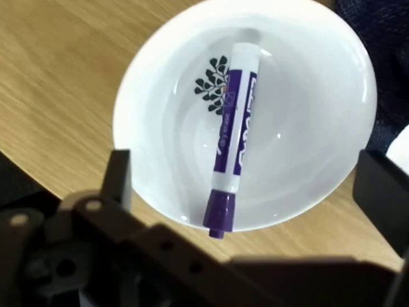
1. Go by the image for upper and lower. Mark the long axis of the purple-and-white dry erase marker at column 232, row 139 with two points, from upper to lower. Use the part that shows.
column 248, row 42 and column 216, row 238
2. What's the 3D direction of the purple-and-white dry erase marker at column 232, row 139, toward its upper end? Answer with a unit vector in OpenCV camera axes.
x=0.17, y=-0.99, z=0.01
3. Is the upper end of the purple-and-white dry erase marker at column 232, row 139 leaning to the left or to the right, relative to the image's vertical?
to the right
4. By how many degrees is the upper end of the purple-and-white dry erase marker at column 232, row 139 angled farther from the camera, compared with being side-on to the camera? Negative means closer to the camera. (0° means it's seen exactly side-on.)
3
